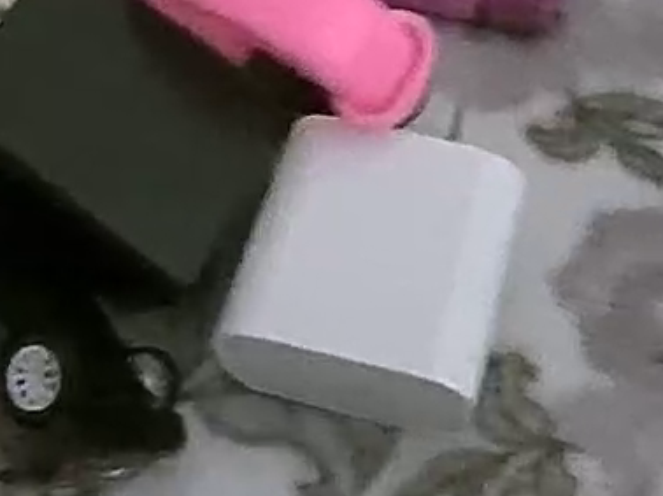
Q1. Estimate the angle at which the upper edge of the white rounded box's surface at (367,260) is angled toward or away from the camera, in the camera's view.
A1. away by 25°

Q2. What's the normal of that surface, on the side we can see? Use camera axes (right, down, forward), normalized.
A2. (-0.07, -0.44, -0.90)

